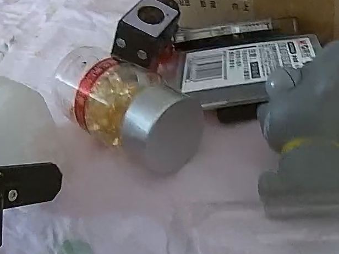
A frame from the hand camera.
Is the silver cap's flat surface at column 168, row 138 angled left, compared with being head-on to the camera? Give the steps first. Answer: Normal (right, down, forward): x=0.65, y=0.38, z=-0.65
Result: No.
